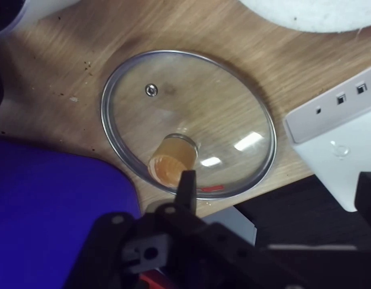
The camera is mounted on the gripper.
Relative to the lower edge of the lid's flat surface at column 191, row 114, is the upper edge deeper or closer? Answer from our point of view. Closer
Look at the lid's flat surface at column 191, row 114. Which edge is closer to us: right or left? The right edge
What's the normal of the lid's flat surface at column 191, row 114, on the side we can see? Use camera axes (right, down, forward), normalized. [-0.32, 0.60, -0.73]
